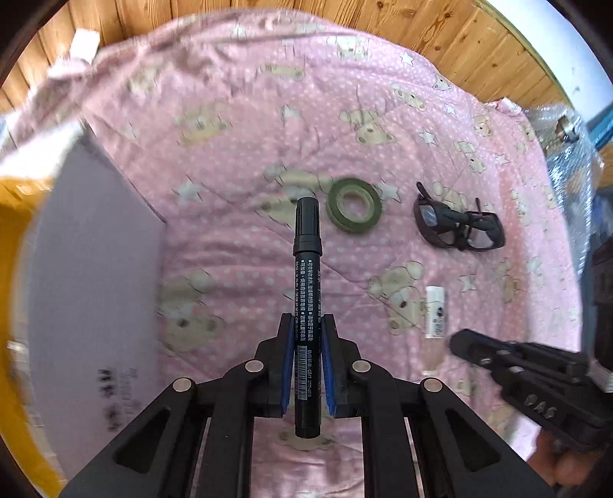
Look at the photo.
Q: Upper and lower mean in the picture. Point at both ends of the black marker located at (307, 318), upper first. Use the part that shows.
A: (308, 197) and (305, 439)
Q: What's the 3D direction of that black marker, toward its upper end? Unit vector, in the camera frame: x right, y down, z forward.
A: (0.01, -0.96, 0.29)
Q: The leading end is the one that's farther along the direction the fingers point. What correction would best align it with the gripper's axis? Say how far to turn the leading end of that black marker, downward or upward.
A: Turn it 61 degrees downward.
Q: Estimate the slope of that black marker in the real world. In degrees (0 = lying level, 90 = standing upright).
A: 1 degree.
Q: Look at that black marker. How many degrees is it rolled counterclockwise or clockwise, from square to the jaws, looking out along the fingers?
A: 1 degree clockwise.
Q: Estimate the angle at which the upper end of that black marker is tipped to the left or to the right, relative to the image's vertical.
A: 1 degree to the right.
